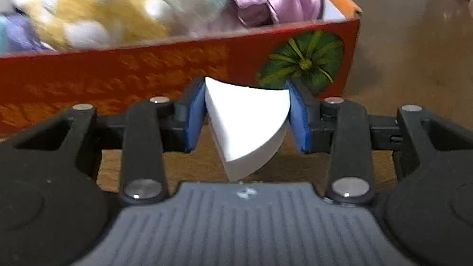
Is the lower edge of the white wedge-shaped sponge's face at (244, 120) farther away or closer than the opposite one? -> Closer.
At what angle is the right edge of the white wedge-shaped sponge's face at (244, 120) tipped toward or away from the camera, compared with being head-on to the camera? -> 1 degree away.
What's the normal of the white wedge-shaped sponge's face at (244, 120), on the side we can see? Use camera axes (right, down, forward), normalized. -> [0.00, -0.40, -0.91]
